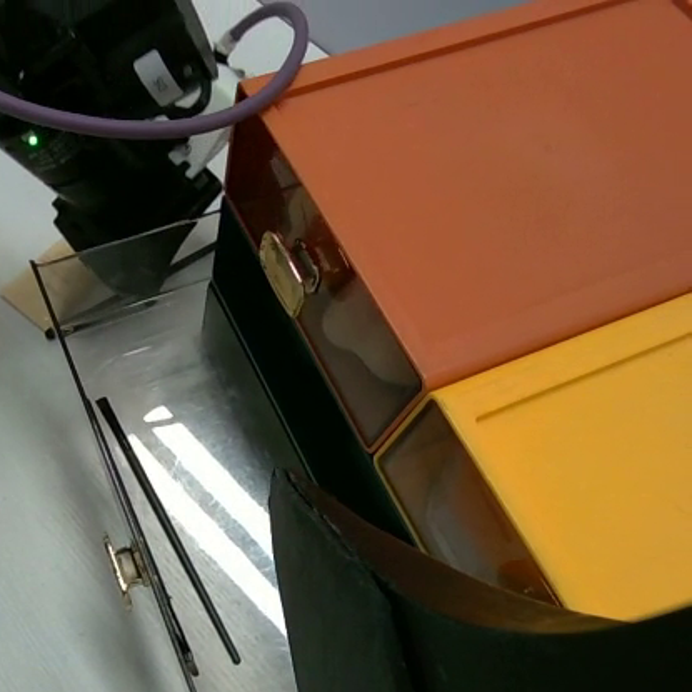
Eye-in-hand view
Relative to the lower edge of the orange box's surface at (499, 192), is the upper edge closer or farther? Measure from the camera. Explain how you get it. Normal (right, down, forward): [0.25, -0.49, -0.84]
Result: Farther
